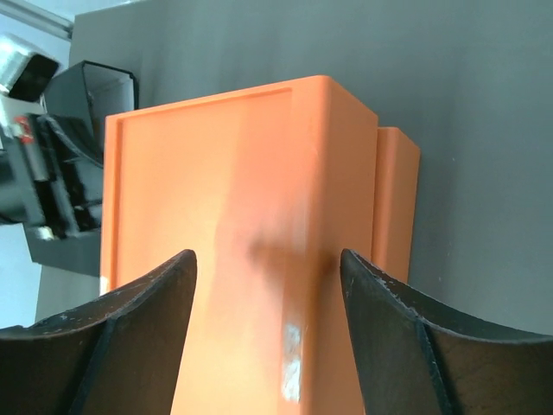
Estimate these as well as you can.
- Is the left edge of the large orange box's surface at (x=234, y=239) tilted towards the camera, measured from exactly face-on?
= No
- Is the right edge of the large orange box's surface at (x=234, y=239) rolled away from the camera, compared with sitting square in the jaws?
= No
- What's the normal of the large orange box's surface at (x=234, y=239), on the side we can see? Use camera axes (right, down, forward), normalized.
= (-0.55, -0.03, -0.83)
